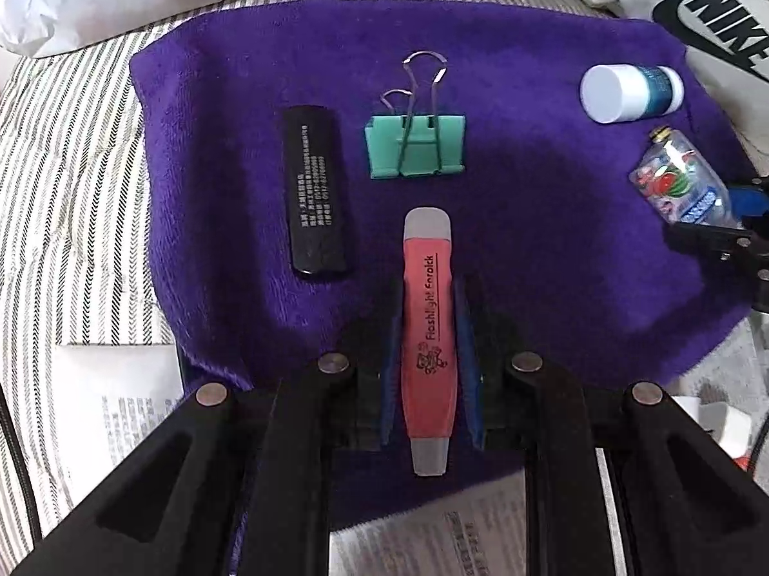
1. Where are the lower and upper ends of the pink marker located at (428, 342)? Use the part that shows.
(429, 475) and (427, 207)
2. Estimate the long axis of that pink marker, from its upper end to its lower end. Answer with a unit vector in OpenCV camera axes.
[-0.03, 0.97, -0.24]
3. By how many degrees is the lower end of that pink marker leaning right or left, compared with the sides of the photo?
right by 1°
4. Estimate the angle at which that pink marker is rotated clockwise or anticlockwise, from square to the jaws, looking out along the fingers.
anticlockwise by 1°
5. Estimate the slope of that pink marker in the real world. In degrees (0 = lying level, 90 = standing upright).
1°
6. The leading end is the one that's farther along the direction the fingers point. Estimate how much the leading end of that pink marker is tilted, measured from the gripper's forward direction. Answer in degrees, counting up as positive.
46
